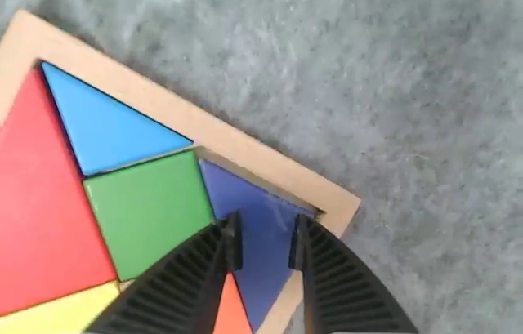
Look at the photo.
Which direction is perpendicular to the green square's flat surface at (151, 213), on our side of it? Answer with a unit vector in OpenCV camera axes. (0.20, 0.18, -0.96)
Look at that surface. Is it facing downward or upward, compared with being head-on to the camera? down
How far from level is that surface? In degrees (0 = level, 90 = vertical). 2°
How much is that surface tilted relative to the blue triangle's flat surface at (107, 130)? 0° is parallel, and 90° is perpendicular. 2°
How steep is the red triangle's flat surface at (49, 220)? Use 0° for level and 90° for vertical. 1°
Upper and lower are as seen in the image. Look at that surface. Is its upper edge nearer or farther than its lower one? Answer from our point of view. nearer
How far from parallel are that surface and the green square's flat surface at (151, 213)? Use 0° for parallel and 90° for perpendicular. 1°
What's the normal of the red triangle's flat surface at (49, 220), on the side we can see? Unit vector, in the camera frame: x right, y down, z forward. (0.18, 0.19, -0.97)
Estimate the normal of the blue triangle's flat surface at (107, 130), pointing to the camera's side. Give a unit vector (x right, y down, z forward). (0.21, 0.15, -0.97)
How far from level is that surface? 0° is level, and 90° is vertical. 3°
